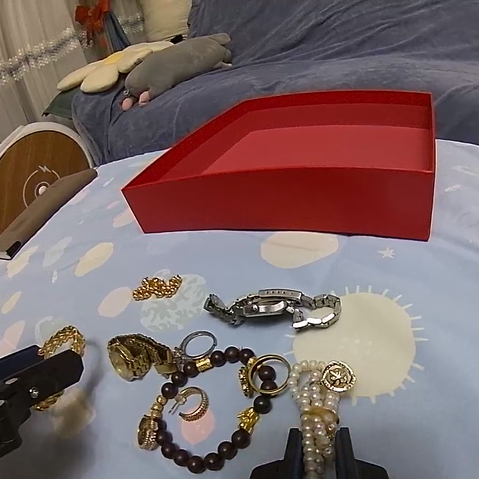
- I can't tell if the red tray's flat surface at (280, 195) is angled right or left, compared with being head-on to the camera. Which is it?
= Left.
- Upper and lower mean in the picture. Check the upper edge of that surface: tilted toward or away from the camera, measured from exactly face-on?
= Toward.
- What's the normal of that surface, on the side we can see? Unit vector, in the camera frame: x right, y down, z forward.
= (-0.41, 0.62, -0.67)
